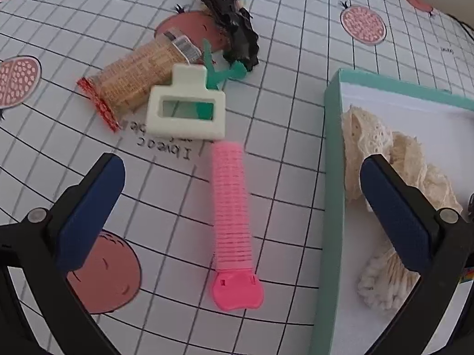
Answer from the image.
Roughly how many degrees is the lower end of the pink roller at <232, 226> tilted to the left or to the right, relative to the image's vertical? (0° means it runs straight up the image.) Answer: 4 deg right
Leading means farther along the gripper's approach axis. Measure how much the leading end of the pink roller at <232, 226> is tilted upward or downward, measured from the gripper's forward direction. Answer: 38 deg up
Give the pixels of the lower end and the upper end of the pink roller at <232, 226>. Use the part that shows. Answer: <238, 310> and <227, 141>
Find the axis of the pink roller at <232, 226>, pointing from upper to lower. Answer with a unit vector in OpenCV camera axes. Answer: [0.06, 0.96, -0.27]
